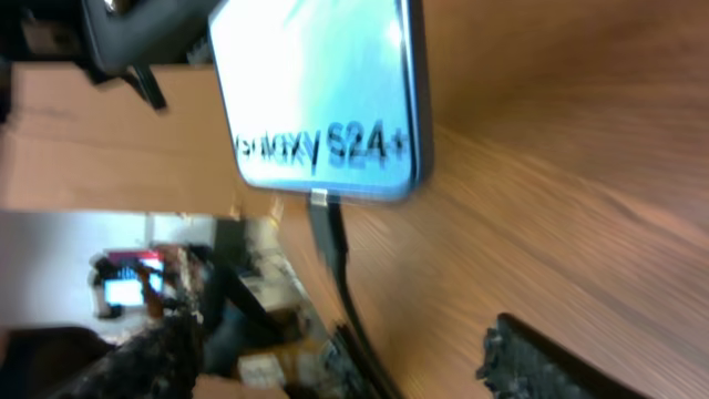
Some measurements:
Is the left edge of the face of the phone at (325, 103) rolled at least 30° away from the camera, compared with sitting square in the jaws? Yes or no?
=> yes
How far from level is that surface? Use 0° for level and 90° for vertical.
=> 25°
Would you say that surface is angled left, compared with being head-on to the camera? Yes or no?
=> yes
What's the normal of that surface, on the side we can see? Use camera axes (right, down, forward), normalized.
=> x=-0.65, y=0.26, z=-0.71
